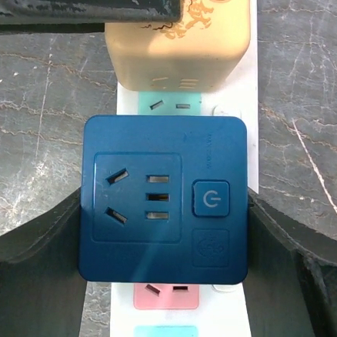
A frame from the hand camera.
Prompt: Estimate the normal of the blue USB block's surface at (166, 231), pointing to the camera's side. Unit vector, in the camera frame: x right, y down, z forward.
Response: [-0.03, -0.06, -1.00]

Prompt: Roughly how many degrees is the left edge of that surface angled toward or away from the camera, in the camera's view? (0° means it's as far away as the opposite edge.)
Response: Away from the camera by 2°

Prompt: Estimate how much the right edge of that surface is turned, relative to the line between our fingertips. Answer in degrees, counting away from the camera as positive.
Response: -2

